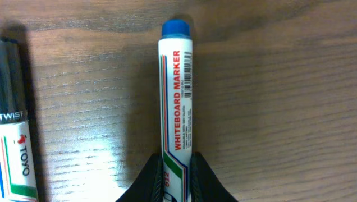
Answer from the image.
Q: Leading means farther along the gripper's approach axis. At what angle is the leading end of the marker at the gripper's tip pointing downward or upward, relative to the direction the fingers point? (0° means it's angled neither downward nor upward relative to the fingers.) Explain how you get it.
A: Ends: upper <174, 19>; lower <176, 201>
Axis, lower to upper (right, down, forward): [-0.01, -0.99, -0.11]
Fingers: [0.00, -0.42, 0.91]
Result: 72 degrees upward
